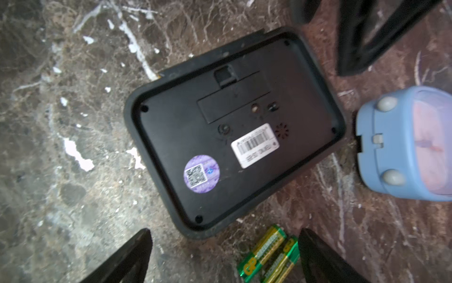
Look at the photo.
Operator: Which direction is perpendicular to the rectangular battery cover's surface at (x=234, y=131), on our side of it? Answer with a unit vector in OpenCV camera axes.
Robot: x=0.17, y=-0.15, z=-0.98
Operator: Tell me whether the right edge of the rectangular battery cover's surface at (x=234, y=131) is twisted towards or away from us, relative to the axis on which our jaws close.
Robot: Away
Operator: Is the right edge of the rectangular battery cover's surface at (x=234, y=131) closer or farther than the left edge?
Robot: Farther
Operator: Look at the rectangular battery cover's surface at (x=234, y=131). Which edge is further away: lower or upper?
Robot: Upper
